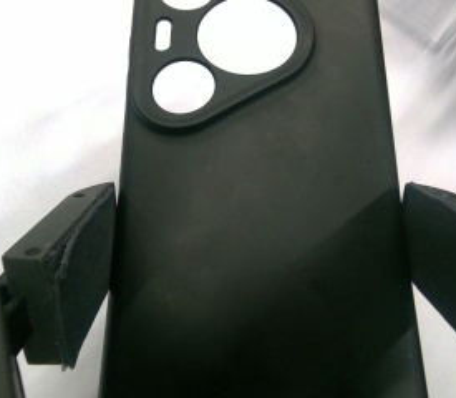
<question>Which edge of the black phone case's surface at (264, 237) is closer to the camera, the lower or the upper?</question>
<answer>the lower edge</answer>
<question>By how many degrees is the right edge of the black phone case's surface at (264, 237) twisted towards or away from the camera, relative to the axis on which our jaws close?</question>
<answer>towards the camera by 4 degrees</answer>
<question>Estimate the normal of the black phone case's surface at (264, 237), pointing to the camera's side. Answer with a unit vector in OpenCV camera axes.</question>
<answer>[-0.05, -0.26, -0.96]</answer>
